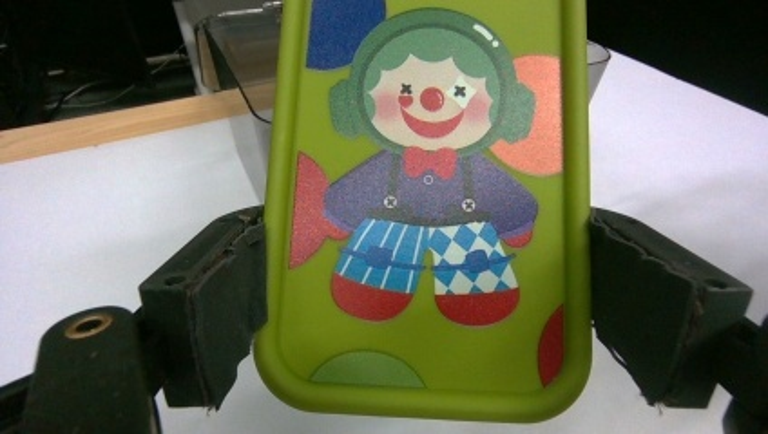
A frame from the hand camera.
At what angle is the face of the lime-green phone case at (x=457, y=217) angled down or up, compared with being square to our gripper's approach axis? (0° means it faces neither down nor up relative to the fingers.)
23 degrees up

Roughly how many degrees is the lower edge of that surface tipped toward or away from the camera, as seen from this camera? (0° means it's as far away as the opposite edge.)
4 degrees toward the camera

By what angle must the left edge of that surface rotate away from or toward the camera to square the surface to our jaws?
turn it 6 degrees toward the camera

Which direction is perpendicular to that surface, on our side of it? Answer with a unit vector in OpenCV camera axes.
x=-0.10, y=-0.07, z=-0.99

